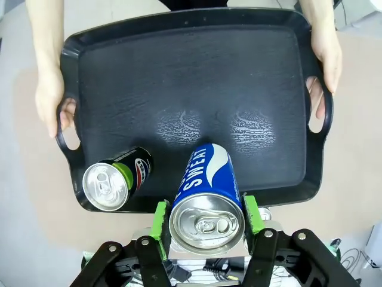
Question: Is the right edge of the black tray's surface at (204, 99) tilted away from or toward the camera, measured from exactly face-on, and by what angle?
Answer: 0°

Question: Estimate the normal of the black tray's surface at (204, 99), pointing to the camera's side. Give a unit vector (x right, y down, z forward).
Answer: x=-0.07, y=0.14, z=-0.99

